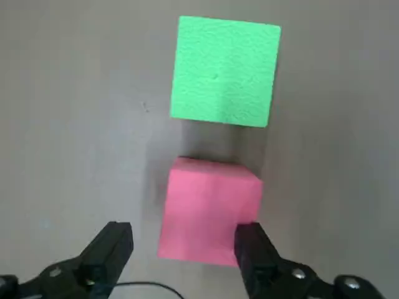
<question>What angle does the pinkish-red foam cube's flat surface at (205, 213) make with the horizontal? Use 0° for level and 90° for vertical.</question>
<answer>0 deg</answer>
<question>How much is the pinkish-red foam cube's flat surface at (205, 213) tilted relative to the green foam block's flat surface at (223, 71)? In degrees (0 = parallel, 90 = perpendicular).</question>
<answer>3 deg</answer>
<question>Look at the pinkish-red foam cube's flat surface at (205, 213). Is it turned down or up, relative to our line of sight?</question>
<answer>Down</answer>
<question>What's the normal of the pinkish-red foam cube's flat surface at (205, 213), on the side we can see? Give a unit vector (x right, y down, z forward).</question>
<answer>[-0.04, 0.09, -1.00]</answer>
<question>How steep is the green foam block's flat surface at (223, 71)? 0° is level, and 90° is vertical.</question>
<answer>2 deg</answer>
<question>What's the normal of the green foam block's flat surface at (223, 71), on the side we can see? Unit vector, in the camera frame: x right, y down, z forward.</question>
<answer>[0.01, 0.09, -1.00]</answer>
